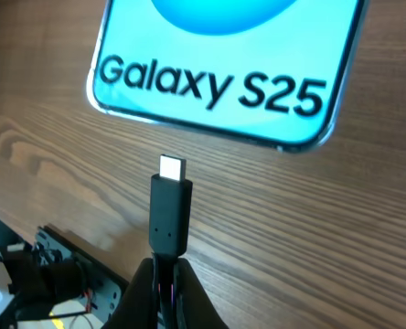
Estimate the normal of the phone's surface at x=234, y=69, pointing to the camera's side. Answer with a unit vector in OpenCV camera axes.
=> [-0.29, -0.05, -0.96]
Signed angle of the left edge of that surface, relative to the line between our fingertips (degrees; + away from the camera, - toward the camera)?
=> 23
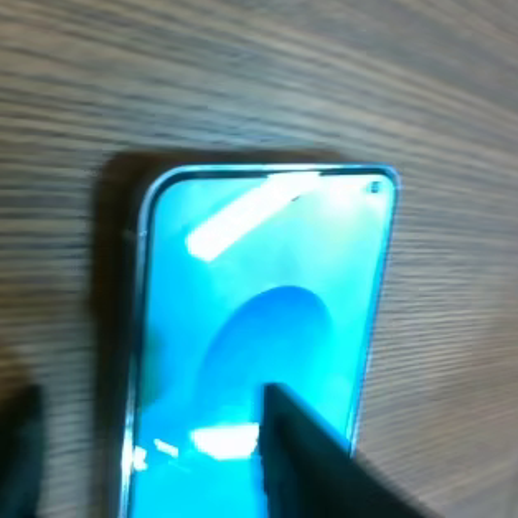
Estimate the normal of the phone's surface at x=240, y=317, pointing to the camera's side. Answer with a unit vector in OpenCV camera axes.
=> [0.65, 0.27, -0.71]
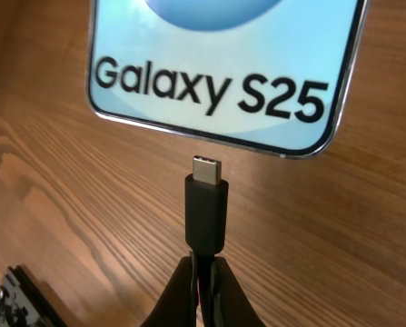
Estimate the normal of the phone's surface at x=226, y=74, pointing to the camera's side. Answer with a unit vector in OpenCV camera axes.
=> [-0.40, 0.08, -0.91]
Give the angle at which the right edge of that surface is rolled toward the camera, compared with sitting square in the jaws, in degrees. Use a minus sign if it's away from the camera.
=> 23
